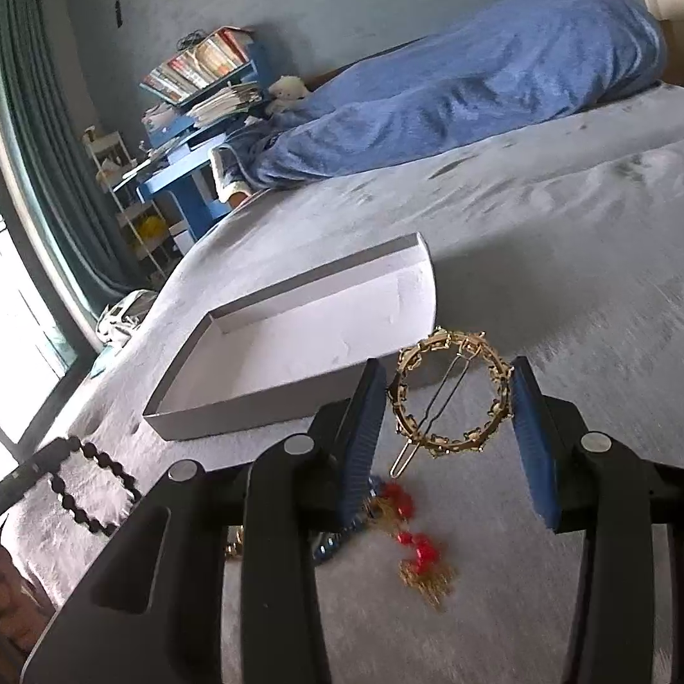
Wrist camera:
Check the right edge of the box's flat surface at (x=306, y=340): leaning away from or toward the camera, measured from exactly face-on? toward
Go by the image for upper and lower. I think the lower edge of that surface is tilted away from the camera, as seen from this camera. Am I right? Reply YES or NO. NO
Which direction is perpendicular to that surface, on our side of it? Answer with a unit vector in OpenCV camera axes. (-0.44, -0.73, -0.52)
